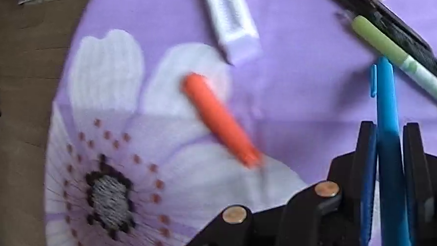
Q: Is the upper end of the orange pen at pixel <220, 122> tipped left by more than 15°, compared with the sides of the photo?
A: Yes
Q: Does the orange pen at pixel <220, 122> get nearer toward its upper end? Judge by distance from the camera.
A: No
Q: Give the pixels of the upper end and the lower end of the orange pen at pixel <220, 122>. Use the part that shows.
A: <188, 73> and <257, 168>
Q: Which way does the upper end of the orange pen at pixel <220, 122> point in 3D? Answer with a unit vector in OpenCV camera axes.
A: (-0.54, -0.72, 0.43)
